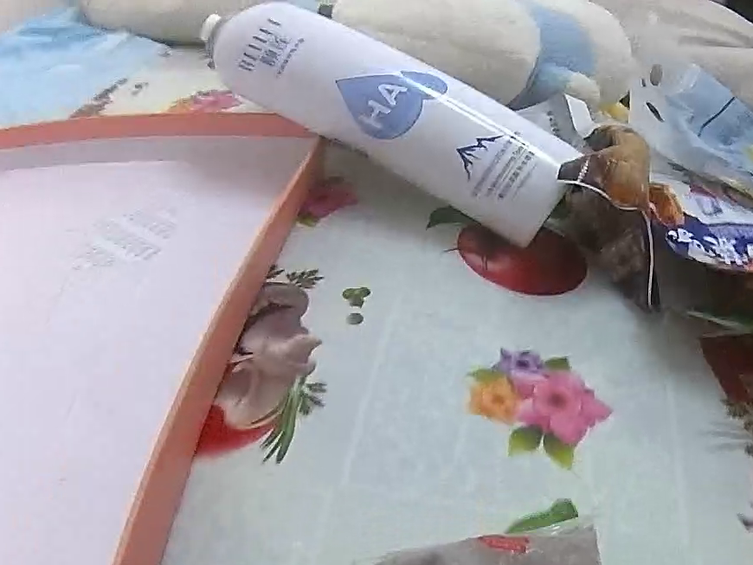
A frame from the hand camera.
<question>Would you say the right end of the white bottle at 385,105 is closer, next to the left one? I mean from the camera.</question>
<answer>Yes</answer>
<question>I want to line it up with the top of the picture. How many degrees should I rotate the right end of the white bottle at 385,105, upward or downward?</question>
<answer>Turn it 27 degrees up</answer>
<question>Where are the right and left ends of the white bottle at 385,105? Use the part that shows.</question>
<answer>559,206 and 204,26</answer>
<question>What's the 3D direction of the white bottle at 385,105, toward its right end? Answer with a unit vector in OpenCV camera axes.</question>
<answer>(0.83, 0.52, -0.19)</answer>
